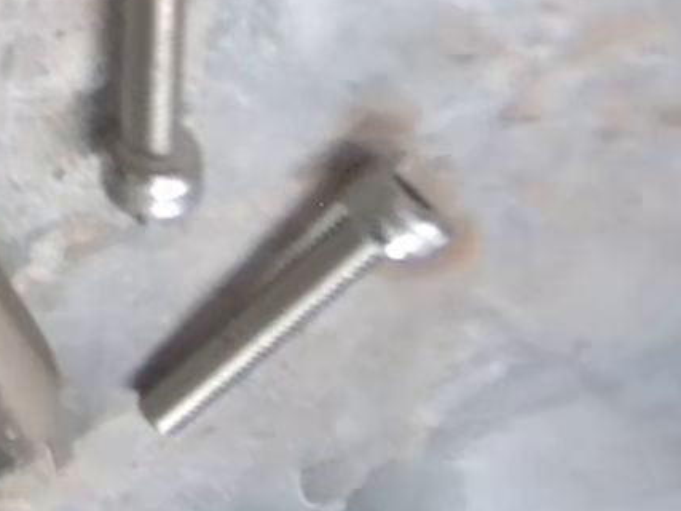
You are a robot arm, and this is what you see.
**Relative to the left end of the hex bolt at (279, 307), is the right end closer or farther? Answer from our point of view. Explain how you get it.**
Ends: right (414, 188); left (149, 422)
Axis, left to right (right, down, forward): x=0.71, y=-0.67, z=-0.21
Result: Closer.

